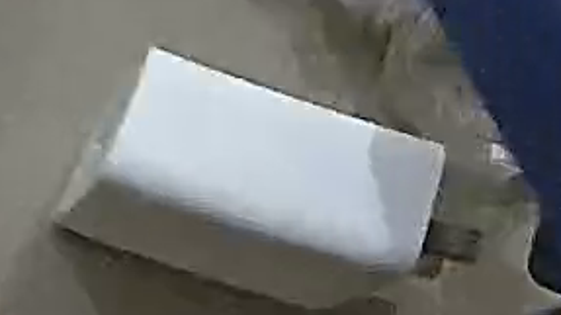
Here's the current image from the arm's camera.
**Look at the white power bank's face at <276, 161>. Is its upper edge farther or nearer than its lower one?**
farther

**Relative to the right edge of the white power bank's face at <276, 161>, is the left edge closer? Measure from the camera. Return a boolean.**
true

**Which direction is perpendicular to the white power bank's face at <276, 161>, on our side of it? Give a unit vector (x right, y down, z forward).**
x=0.35, y=-0.26, z=-0.90

